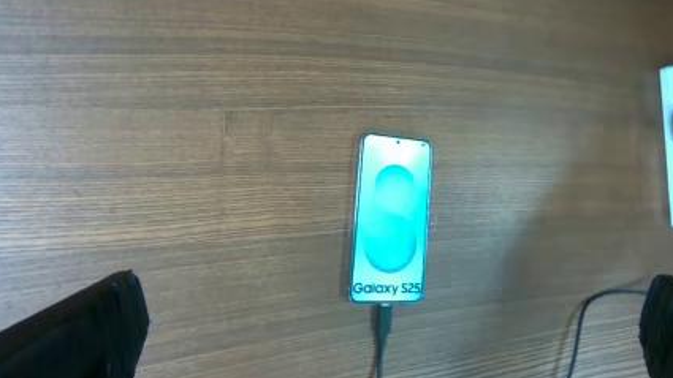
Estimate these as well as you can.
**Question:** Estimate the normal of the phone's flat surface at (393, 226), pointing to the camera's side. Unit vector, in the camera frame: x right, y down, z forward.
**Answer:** (0.30, 0.00, -0.95)

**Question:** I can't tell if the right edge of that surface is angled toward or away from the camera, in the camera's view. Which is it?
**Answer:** Away from the camera

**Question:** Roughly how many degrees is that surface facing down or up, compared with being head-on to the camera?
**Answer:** 4° down

